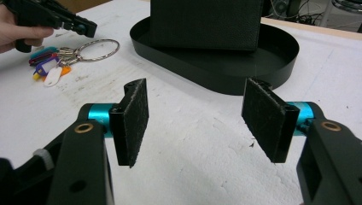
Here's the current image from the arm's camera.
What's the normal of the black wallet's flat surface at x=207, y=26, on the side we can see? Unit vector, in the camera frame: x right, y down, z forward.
(-0.33, 0.19, -0.92)
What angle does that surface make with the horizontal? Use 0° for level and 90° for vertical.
58 deg
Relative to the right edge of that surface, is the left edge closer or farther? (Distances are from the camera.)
Farther
